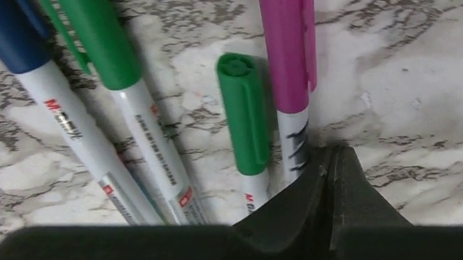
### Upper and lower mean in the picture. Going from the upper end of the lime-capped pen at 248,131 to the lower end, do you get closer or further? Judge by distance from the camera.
further

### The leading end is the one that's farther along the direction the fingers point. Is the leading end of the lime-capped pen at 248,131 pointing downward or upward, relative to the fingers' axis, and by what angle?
up by 75 deg

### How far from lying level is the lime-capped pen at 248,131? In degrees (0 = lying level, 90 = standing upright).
1 deg

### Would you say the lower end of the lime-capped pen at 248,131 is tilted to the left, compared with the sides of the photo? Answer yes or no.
no

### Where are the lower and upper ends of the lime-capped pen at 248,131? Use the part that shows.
260,211 and 236,52

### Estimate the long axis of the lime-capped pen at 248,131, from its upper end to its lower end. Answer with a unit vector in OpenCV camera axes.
(0.14, 0.78, 0.61)

